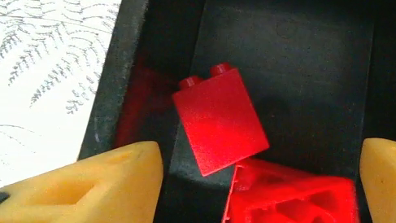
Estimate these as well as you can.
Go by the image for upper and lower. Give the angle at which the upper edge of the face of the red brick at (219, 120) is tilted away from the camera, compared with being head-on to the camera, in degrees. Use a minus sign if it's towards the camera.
-3

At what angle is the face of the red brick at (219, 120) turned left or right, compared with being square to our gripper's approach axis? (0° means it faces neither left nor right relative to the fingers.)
3° right

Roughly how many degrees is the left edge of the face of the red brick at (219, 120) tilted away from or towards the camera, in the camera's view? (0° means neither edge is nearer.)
4° away

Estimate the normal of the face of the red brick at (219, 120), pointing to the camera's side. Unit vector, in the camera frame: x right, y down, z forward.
x=-0.14, y=0.02, z=-0.99

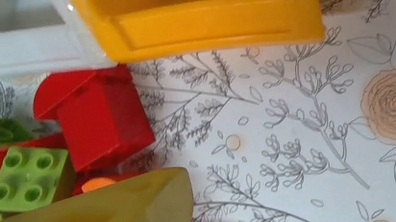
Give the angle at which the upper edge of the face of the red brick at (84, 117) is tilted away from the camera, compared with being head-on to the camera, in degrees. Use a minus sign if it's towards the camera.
4

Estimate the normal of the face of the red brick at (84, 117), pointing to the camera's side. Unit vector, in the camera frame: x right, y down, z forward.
x=-0.48, y=-0.05, z=-0.88

